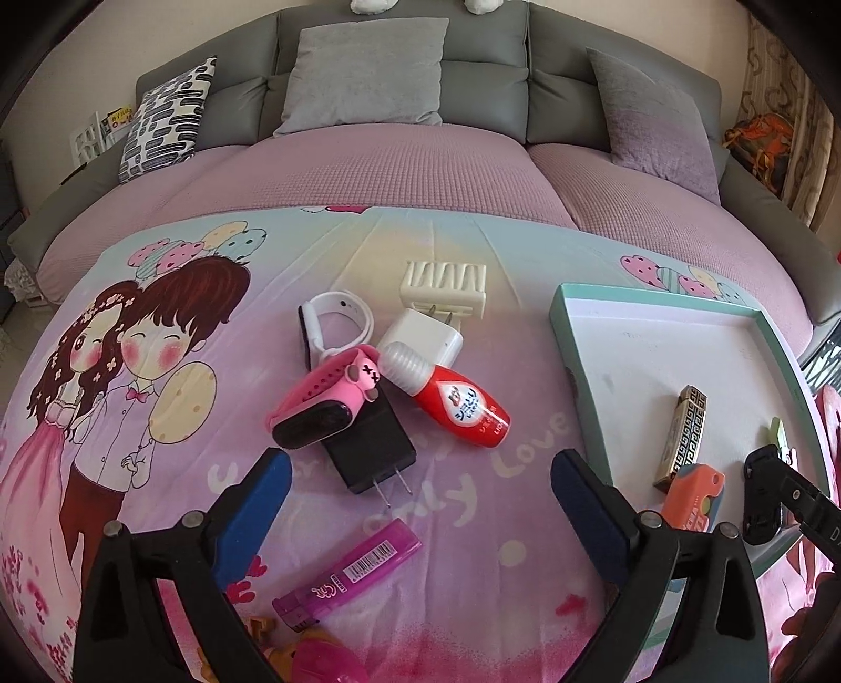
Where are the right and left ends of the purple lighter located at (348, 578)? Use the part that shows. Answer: (410, 529) and (284, 622)
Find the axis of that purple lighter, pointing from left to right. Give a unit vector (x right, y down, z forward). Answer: x=0.73, y=-0.50, z=0.46
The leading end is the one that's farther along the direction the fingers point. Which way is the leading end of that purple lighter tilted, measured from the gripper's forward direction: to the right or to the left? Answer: Right.
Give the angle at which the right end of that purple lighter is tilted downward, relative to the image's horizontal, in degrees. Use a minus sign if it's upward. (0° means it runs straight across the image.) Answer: -37
